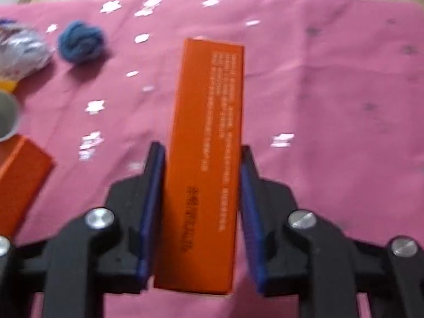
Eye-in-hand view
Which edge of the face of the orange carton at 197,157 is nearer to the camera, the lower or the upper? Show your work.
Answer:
Normal (right, down, forward): [0.12, -0.30, -0.95]
Result: Lower.
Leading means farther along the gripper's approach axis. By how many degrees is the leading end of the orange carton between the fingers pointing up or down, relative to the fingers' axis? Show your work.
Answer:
Ends: upper 211,40; lower 193,292
Axis, lower to upper (right, down, forward): [0.06, -0.95, 0.32]
Fingers: [-0.04, -0.48, 0.87]
Result: Up by 43°.
